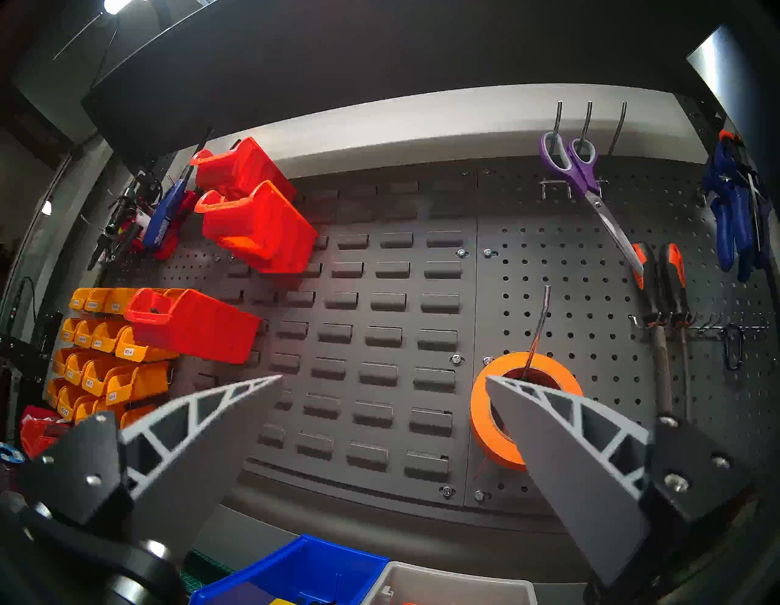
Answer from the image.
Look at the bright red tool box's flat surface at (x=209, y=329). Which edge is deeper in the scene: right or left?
Right.

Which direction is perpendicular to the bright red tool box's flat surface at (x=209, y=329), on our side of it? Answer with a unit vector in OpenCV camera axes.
(0.93, 0.20, -0.30)

